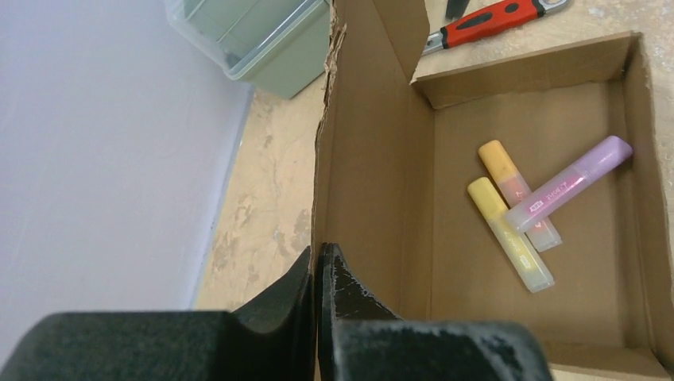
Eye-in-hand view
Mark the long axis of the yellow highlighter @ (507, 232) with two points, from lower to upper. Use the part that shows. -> (543, 289) and (474, 181)
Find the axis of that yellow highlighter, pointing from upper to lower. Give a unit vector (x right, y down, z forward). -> [0.38, 0.84, -0.39]
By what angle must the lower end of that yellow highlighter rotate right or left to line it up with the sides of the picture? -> turn it 33° left
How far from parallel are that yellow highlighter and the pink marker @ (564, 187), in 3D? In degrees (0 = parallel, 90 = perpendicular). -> 80°
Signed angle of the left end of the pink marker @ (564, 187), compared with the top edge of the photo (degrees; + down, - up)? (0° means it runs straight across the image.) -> 37
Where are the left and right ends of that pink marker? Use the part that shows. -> (512, 226) and (624, 141)
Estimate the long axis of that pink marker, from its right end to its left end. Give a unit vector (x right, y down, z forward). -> [-0.73, 0.65, 0.22]
